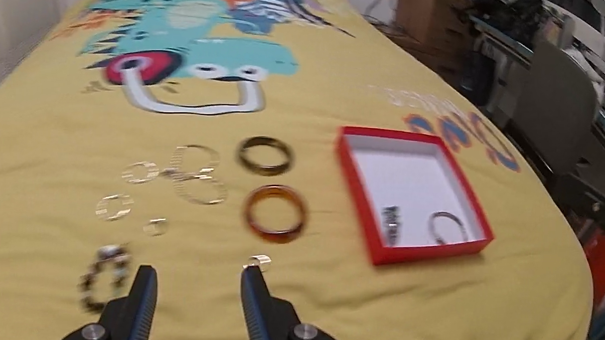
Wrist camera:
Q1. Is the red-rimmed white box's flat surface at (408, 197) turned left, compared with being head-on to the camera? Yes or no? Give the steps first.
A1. Normal (right, down, forward): [0.21, -0.71, -0.67]
Result: no

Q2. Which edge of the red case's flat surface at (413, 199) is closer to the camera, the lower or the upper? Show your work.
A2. Normal (right, down, forward): [0.21, -0.71, -0.67]
Result: the lower edge

